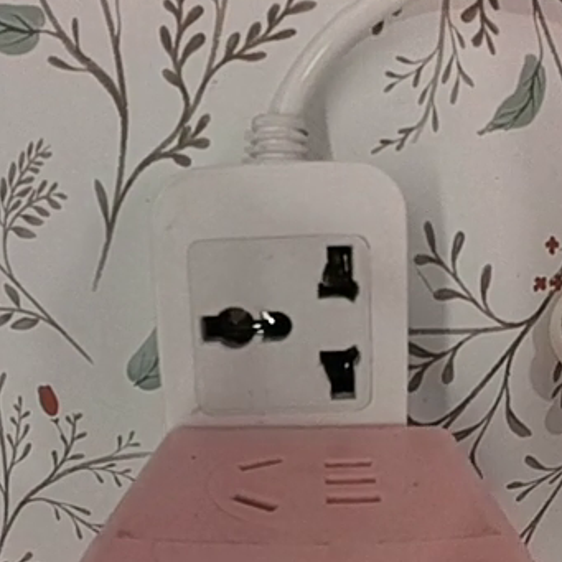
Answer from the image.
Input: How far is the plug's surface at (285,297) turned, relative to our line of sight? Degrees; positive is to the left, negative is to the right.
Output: 1
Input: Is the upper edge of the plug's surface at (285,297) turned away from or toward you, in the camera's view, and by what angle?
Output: 7° toward me
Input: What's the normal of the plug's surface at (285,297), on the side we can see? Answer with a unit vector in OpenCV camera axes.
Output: (-0.03, 0.09, -0.99)
